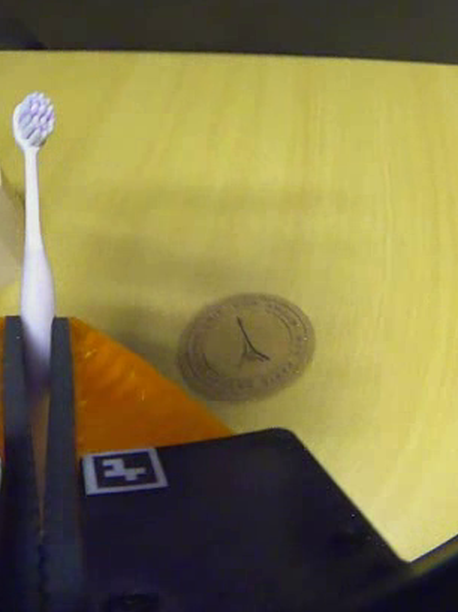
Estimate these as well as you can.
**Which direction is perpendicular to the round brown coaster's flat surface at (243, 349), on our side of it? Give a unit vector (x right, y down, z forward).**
[0.01, -0.38, -0.93]

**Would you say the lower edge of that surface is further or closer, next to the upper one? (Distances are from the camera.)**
closer

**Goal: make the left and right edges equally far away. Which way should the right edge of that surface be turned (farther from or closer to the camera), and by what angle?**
turn it 3 deg closer to the camera

